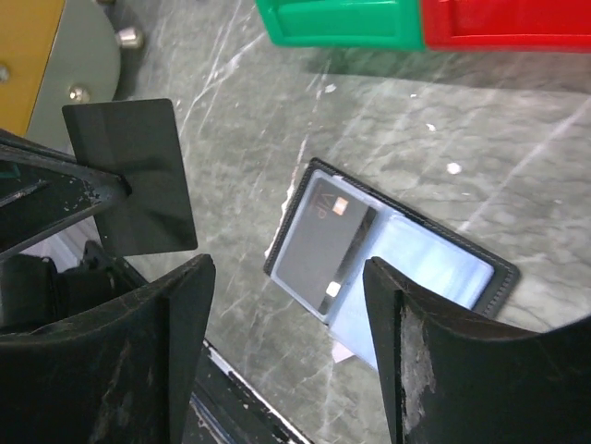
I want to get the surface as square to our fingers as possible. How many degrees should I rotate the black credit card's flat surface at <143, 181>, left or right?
turn it 3 degrees left
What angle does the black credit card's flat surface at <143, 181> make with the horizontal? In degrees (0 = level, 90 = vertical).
47 degrees
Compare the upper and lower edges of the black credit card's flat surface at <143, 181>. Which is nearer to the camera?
upper
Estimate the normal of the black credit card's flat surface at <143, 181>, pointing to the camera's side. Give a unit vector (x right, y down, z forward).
(0.03, 0.39, -0.92)
